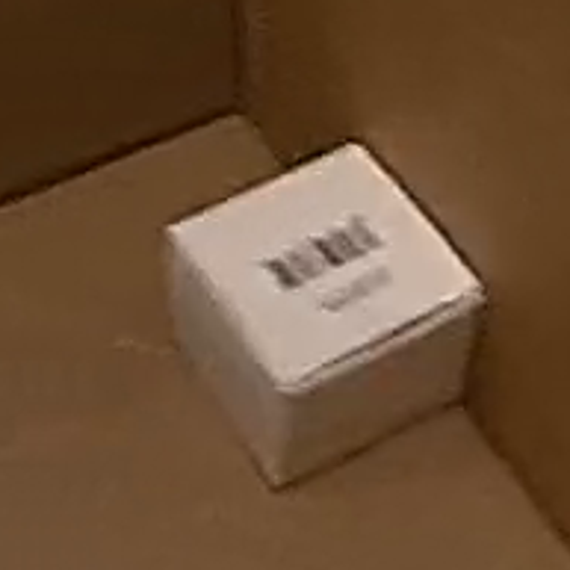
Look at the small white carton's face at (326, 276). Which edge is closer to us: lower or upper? lower
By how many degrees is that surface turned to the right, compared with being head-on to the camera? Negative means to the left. 3
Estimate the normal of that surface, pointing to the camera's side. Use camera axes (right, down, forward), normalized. [0.02, -0.59, -0.81]
